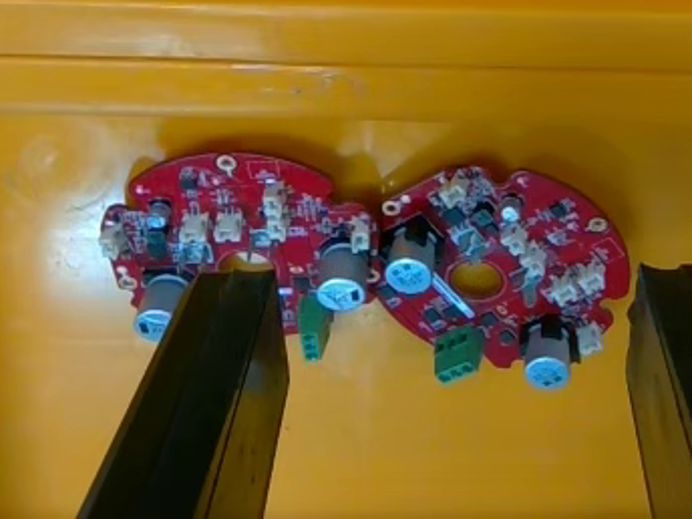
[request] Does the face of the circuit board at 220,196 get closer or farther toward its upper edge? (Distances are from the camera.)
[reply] closer
